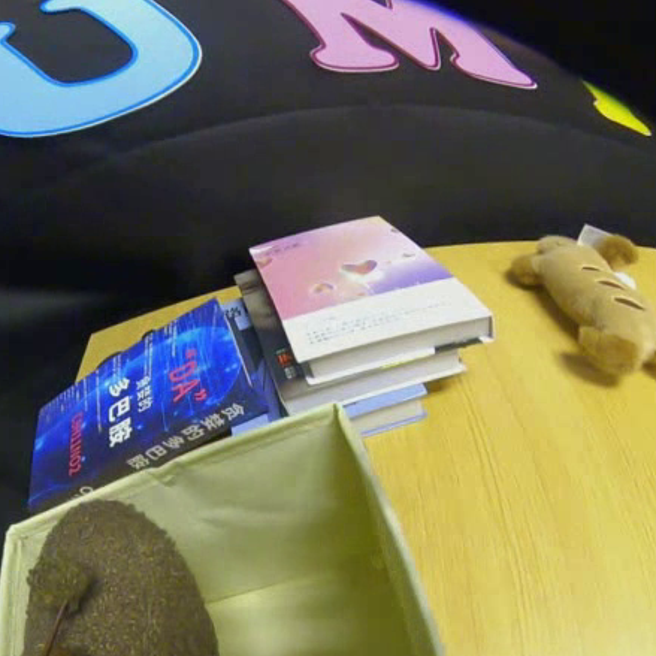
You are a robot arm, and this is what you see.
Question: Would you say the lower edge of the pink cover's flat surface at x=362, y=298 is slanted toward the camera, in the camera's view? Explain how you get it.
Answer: Normal (right, down, forward): [-0.23, -0.78, -0.59]
Result: Yes

